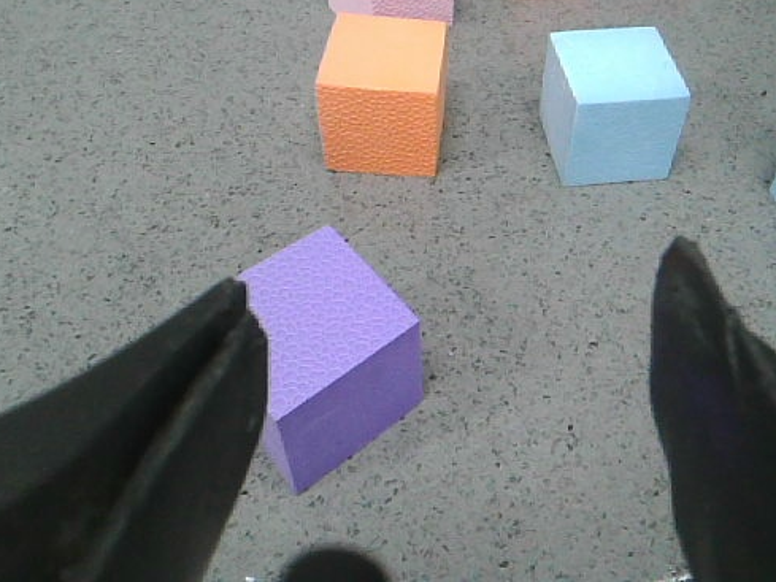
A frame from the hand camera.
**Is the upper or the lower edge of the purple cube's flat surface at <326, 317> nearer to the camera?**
lower

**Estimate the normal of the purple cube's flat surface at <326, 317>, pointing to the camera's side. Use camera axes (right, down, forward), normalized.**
x=-0.04, y=-0.58, z=-0.81

